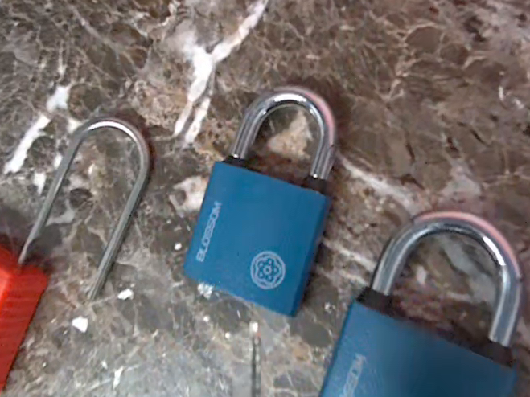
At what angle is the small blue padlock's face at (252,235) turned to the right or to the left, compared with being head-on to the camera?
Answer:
to the left by 16°
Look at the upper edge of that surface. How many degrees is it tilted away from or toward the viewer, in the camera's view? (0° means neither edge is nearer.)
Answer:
away from the viewer by 3°
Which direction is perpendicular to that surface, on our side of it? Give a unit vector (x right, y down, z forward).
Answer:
(-0.25, -0.11, -0.96)
